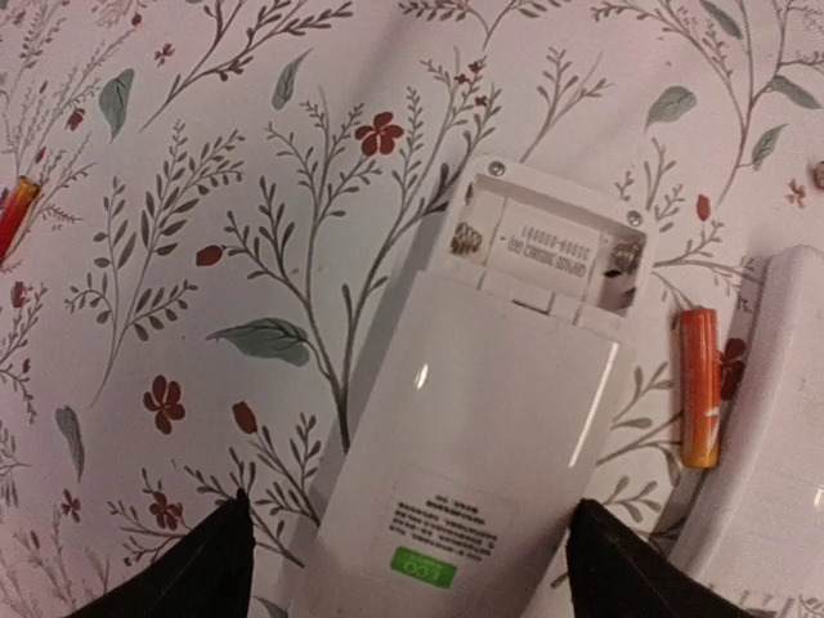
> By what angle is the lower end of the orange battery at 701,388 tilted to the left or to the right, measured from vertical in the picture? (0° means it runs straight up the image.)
to the right by 1°
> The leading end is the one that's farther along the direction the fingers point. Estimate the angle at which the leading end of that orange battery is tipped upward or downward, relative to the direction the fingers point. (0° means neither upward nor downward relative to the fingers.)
upward by 55°
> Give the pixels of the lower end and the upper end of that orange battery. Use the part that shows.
698,468 and 697,308
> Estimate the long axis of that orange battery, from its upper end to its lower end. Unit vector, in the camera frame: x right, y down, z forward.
(-0.01, 0.99, -0.16)
